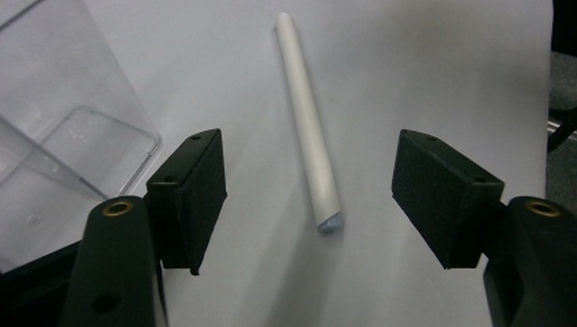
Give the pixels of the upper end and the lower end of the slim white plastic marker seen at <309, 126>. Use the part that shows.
<282, 12> and <333, 232>
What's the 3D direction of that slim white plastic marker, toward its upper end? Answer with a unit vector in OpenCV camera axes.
x=-0.16, y=-0.88, z=0.45
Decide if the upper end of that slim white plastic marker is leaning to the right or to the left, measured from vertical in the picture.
To the left.
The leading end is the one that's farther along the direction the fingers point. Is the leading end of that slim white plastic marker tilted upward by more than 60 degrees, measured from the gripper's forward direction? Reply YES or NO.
NO
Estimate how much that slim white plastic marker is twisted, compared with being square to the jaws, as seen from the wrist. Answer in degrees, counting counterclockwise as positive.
13
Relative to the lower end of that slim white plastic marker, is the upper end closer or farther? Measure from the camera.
Farther.
